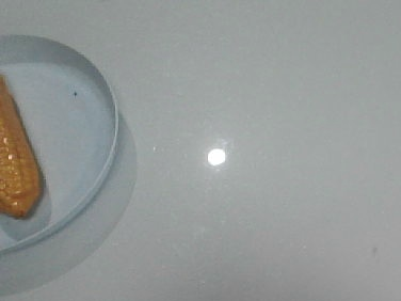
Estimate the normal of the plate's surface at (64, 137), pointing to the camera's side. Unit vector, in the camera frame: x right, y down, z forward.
(-0.20, -0.52, -0.83)
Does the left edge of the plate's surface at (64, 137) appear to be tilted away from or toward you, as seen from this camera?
Away
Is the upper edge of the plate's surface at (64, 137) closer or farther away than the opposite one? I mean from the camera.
Farther away
